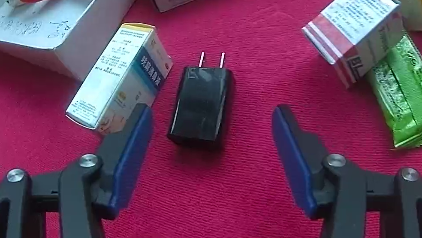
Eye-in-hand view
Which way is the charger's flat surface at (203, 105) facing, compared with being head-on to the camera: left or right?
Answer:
left
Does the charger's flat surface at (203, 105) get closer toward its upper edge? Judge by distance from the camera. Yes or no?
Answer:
no
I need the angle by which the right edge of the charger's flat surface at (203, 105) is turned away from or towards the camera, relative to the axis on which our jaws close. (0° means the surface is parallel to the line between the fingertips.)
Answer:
12° towards the camera
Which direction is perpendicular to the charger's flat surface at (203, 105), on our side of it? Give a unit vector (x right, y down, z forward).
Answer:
[-0.20, -0.32, -0.93]
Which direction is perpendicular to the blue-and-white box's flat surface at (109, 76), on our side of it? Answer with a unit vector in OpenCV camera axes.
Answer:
[-0.20, -0.38, -0.91]
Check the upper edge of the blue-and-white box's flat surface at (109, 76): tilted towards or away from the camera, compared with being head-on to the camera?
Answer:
away from the camera
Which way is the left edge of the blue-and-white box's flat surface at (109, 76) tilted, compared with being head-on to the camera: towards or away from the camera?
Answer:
away from the camera
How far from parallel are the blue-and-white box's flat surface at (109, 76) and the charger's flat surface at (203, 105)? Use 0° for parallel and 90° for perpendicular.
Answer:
3°
